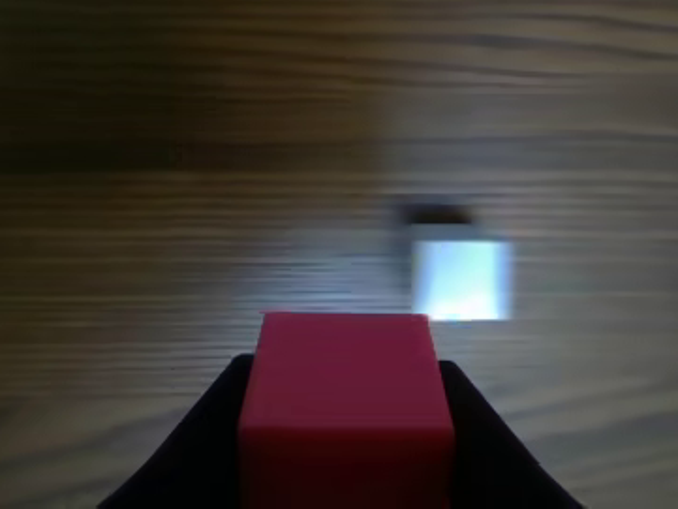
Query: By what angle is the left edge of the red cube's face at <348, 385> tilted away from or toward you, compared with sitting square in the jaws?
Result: Toward me by 2°.
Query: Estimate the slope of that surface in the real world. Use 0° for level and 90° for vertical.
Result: 77°.
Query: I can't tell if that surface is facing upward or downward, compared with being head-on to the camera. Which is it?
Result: Upward.
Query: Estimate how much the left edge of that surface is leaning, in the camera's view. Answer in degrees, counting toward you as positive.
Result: 3
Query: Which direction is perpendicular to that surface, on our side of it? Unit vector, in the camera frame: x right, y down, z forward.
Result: (0.03, -0.89, -0.45)
